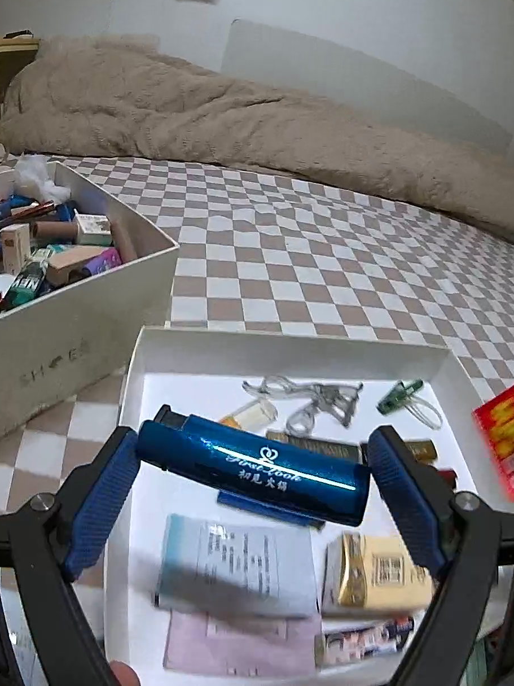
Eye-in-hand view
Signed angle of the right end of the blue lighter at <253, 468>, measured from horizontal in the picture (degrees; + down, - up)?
17
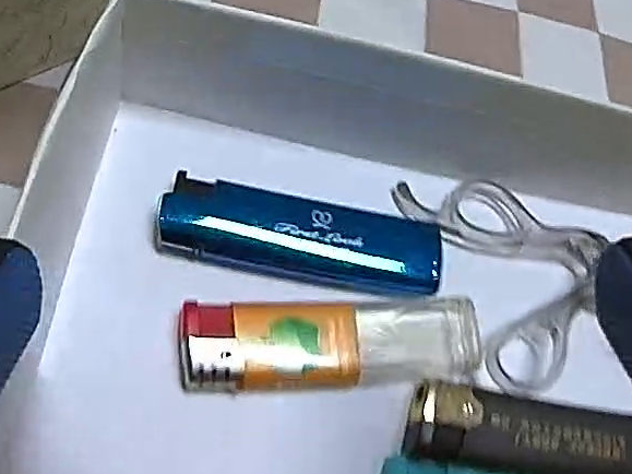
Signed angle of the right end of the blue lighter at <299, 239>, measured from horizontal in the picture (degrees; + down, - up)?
12
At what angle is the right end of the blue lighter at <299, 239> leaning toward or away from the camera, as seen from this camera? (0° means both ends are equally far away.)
10 deg away
